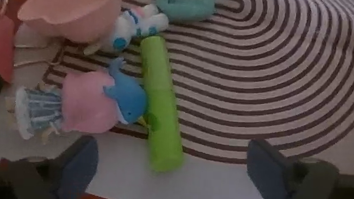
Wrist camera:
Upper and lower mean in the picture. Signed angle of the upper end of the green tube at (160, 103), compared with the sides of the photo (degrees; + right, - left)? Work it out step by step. Ends: upper (152, 35); lower (169, 170)
Result: -7
